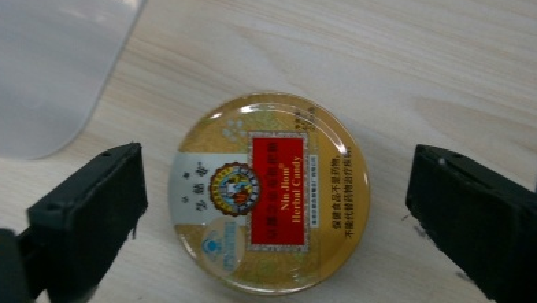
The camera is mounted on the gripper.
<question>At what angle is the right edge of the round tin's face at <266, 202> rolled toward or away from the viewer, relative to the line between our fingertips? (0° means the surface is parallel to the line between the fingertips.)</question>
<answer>1° toward</answer>
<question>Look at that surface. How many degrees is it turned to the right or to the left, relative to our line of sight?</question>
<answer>2° right</answer>
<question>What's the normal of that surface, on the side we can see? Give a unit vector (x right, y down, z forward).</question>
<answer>(0.05, -0.10, -0.99)</answer>
